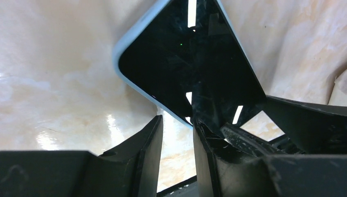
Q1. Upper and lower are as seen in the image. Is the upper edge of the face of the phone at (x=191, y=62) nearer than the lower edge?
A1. yes

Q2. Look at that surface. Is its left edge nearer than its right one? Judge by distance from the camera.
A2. yes

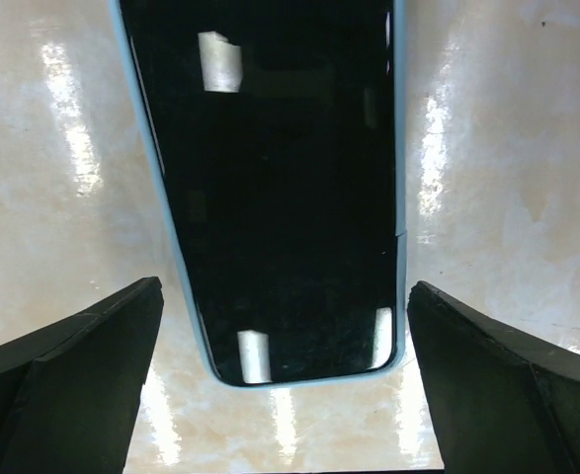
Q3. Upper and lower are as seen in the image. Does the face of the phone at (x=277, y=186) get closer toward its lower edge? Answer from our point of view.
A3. no

